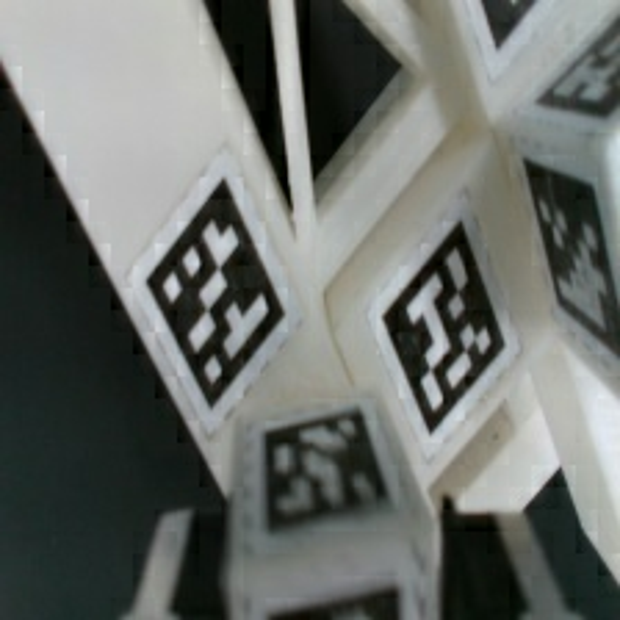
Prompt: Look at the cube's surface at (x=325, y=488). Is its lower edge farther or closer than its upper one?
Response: closer

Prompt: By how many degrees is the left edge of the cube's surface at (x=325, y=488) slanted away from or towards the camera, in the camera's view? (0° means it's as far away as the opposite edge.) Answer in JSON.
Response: {"direction": "away", "degrees": 7}

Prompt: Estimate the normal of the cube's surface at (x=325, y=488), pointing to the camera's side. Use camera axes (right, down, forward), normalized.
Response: x=-0.08, y=-0.94, z=-0.34

